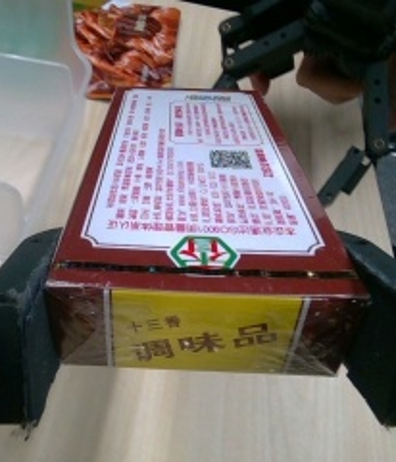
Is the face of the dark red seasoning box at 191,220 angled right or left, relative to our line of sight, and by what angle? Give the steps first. Normal (right, down, forward): x=0.08, y=-0.75, z=-0.65
Result: 6° right
